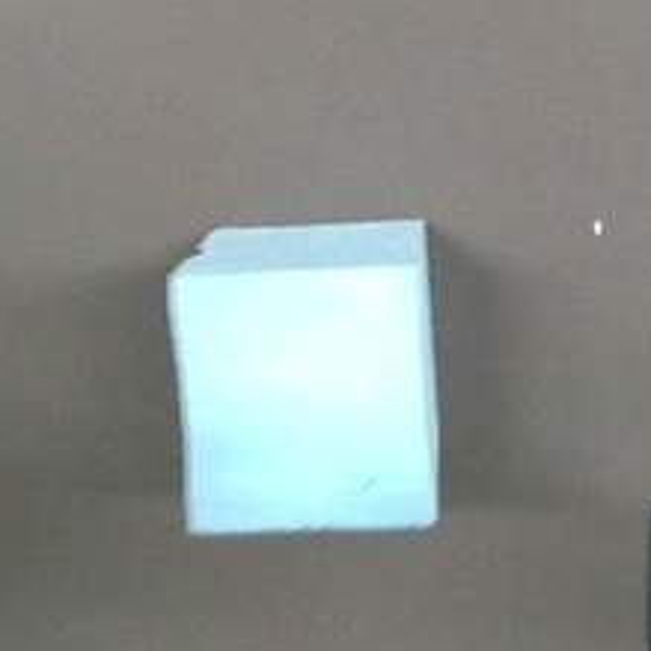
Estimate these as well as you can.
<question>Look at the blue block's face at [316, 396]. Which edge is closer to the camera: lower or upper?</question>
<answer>The upper edge.</answer>
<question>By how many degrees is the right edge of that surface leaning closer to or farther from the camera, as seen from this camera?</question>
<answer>Closer to the camera by 5 degrees.</answer>
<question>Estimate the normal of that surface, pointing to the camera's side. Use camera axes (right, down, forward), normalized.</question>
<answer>x=-0.07, y=0.24, z=-0.97</answer>
